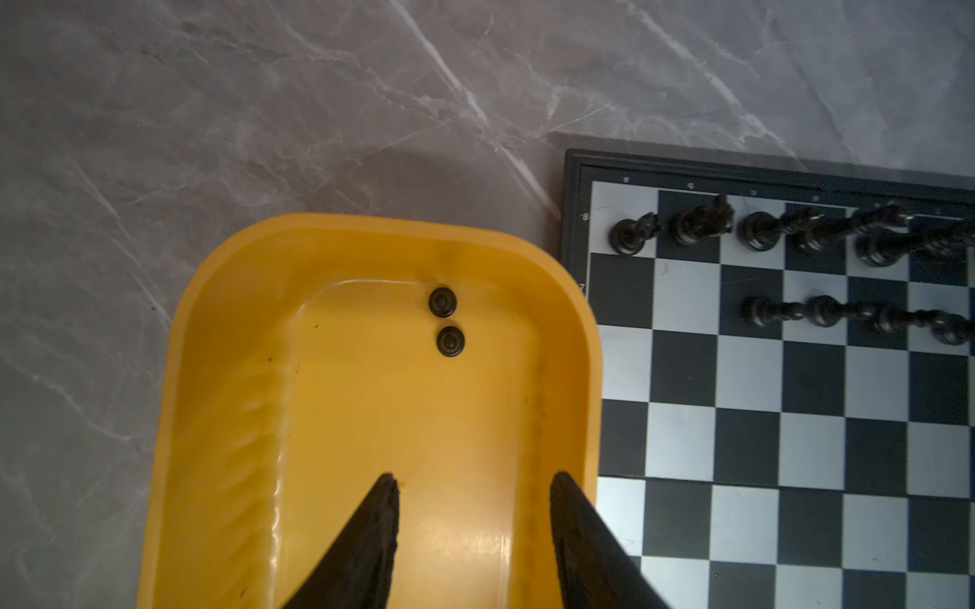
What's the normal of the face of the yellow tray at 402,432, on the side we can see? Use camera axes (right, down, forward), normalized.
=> x=0.05, y=-0.04, z=-1.00
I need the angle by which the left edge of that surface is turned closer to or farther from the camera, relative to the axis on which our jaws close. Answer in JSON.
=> {"direction": "closer", "degrees": 1}
